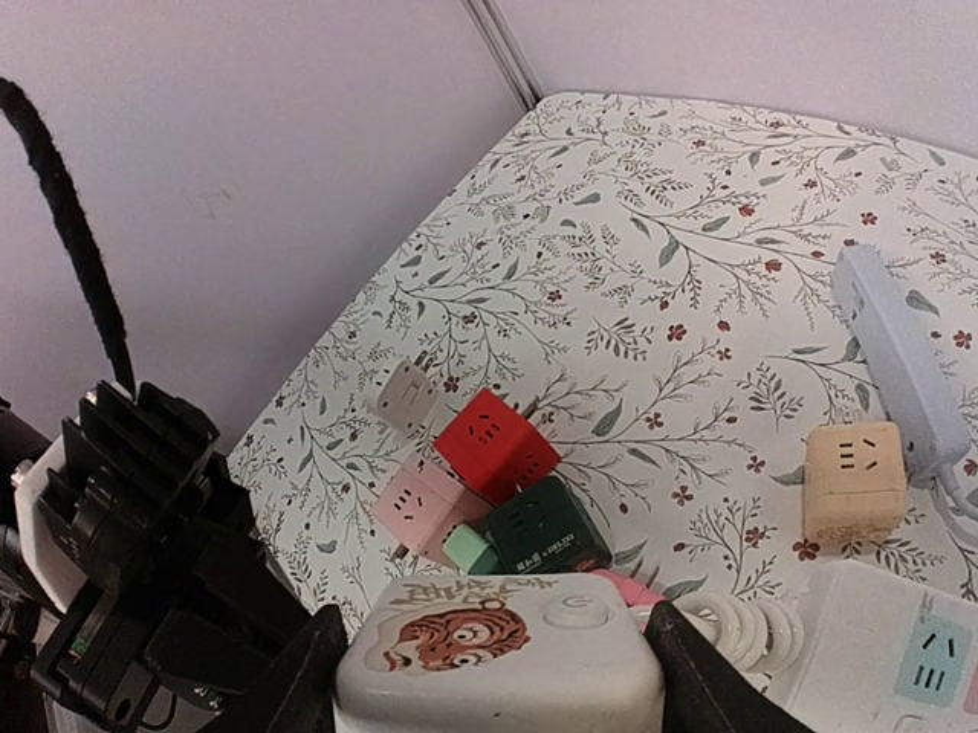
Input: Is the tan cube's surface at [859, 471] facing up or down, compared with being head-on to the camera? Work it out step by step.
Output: Normal (right, down, forward): (-0.44, -0.51, -0.74)
Result: up
